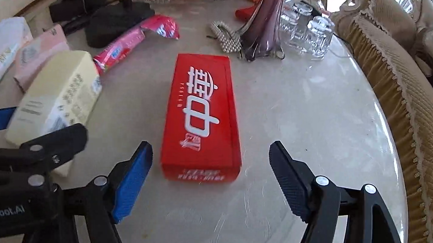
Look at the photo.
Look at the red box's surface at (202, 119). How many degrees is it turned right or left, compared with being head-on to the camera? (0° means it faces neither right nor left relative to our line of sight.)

Right by 6 degrees

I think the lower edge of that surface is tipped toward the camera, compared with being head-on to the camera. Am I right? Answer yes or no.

Yes

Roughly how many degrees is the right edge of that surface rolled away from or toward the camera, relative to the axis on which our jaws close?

Away from the camera by 7 degrees

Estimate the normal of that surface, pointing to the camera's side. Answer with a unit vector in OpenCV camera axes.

(0.15, -0.54, -0.83)

